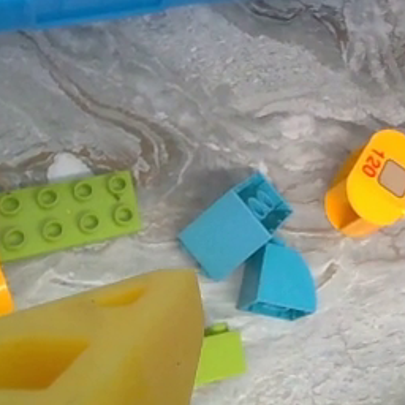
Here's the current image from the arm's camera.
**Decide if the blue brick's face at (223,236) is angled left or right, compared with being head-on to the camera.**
left

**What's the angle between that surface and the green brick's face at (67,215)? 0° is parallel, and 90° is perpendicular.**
48°

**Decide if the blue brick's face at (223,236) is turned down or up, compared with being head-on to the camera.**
down

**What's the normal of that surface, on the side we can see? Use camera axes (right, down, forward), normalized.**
[-0.37, 0.26, -0.89]

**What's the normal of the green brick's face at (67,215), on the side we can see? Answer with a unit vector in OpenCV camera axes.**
[0.26, -0.24, -0.93]

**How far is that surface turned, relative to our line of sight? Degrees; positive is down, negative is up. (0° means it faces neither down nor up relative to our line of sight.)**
-13

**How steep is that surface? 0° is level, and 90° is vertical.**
2°

